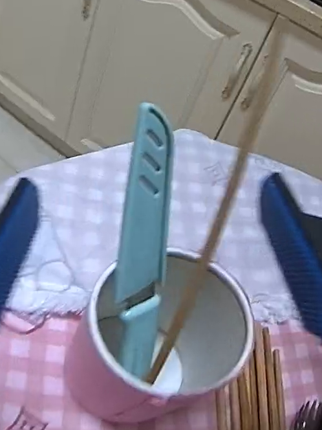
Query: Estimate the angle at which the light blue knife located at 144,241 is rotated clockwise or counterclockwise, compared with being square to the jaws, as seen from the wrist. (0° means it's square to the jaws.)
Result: clockwise by 4 degrees
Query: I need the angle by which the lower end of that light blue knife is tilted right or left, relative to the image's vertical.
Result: left by 5 degrees
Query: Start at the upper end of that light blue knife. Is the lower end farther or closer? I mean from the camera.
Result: farther
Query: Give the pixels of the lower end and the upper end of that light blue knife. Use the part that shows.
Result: 132,377 and 156,103
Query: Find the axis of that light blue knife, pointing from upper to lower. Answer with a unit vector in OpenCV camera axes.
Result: [-0.09, 0.93, 0.36]
